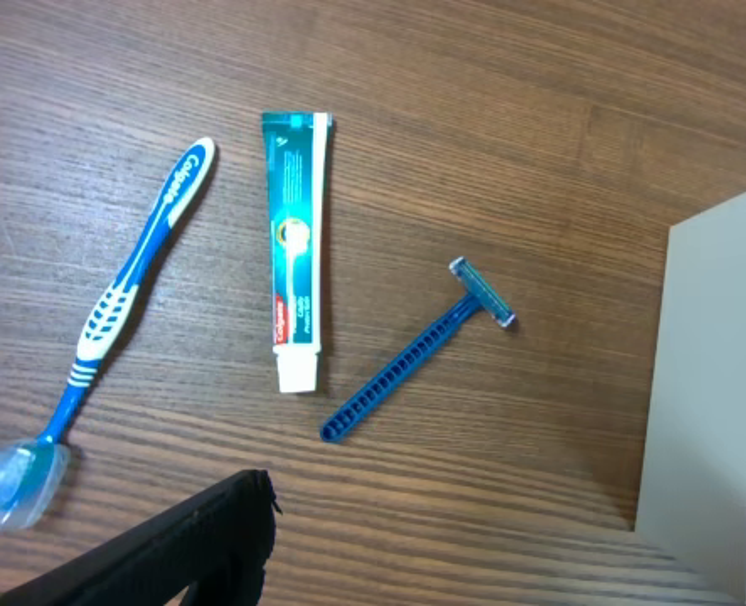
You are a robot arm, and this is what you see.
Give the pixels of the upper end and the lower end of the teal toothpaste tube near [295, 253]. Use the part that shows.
[293, 109] and [297, 392]
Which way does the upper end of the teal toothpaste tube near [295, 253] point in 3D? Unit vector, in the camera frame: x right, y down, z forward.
(-0.04, -0.98, 0.21)
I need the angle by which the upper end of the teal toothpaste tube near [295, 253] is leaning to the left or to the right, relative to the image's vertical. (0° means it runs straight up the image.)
1 degree left.
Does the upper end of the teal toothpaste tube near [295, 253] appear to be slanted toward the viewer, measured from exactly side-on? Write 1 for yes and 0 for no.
0
